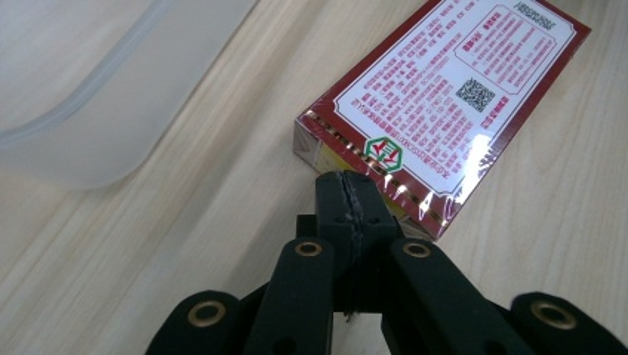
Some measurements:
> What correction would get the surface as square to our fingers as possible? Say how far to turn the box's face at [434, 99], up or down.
Turn it 37 deg down.
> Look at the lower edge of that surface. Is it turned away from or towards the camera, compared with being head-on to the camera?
Towards the camera.
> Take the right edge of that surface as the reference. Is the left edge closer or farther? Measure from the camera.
Closer.
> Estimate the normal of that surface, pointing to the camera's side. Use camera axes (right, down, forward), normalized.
x=0.08, y=-0.33, z=-0.94
